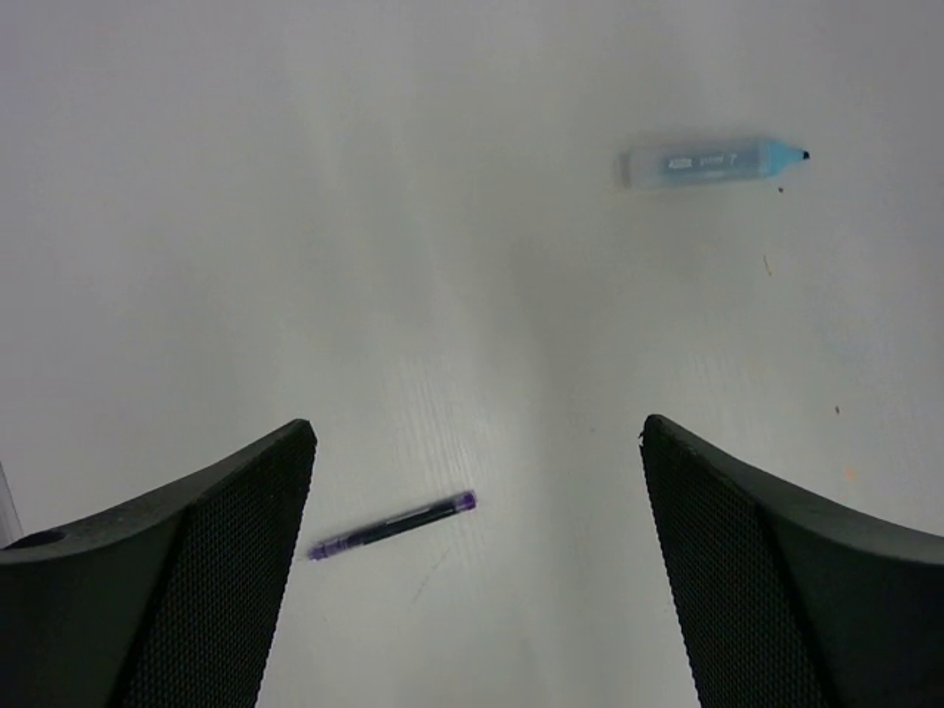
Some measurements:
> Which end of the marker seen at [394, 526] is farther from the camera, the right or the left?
Left
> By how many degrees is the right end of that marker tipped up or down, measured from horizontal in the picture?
19 degrees up
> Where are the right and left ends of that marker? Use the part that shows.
[476, 498] and [308, 555]
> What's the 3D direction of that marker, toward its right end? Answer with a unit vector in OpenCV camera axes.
(0.93, -0.34, -0.11)
